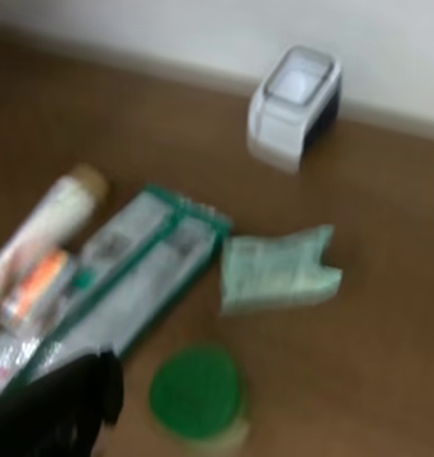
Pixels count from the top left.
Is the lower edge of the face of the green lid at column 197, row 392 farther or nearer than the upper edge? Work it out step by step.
Normal (right, down, forward): (-0.22, -0.59, -0.78)
Result: nearer

